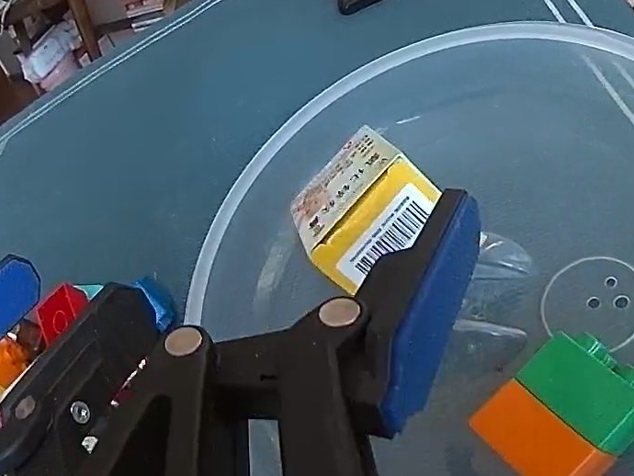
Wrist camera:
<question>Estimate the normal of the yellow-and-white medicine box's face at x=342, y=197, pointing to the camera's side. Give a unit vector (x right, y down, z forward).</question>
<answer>x=-0.74, y=-0.48, z=-0.48</answer>
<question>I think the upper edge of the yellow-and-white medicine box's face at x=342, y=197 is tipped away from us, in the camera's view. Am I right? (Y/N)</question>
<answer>Y</answer>
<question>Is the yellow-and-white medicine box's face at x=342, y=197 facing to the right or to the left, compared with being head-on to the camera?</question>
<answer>Left.</answer>
